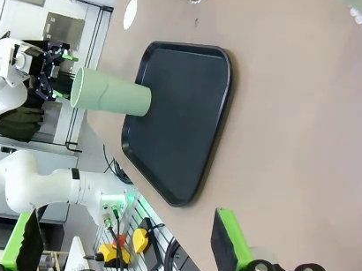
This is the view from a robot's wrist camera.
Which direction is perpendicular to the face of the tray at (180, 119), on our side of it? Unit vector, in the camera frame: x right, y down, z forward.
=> (-0.83, -0.16, -0.53)
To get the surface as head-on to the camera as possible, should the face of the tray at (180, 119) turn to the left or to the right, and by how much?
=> turn it 58° right
